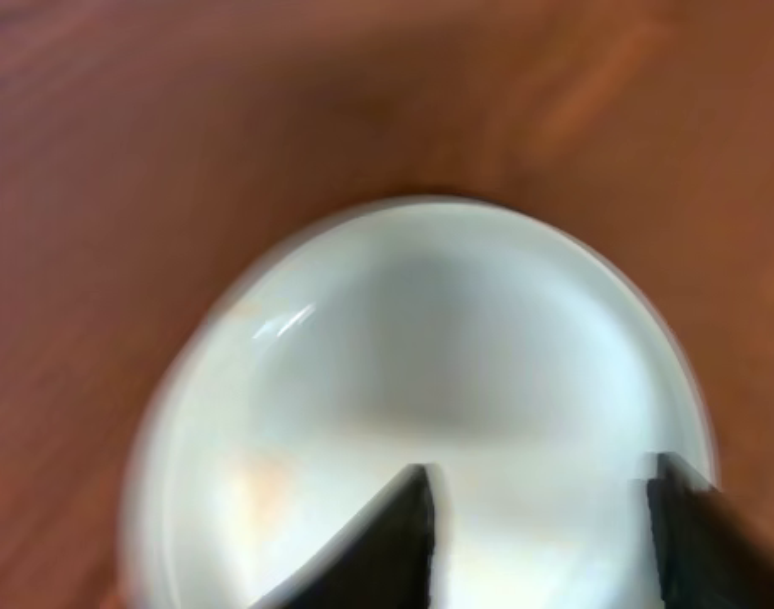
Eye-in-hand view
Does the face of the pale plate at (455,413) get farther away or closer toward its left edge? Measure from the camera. farther away
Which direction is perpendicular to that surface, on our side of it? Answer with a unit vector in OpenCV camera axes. x=-0.29, y=-0.26, z=-0.92
